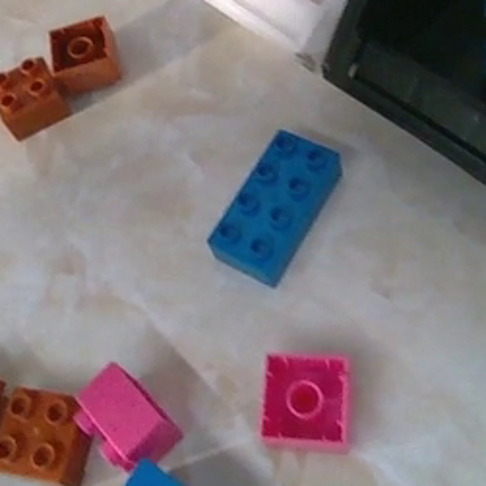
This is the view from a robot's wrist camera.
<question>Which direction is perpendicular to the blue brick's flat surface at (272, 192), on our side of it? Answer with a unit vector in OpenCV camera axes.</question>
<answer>[-0.17, -0.39, -0.91]</answer>
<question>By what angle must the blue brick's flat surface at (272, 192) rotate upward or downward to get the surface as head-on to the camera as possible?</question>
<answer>turn it 27 degrees down</answer>
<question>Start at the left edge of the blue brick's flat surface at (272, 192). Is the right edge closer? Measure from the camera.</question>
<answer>yes</answer>
